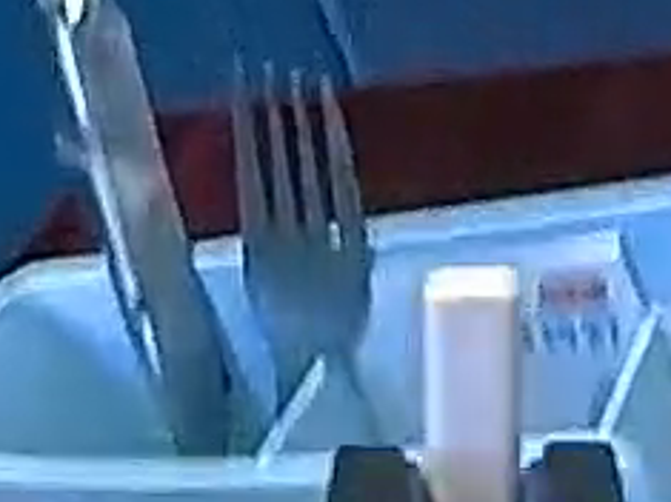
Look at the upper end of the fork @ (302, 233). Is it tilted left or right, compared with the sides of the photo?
Left.
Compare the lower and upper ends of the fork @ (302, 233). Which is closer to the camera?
Upper.
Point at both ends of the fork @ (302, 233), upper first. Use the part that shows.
(277, 67) and (327, 400)
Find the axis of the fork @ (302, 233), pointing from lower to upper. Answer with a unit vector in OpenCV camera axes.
x=-0.13, y=-0.90, z=-0.42
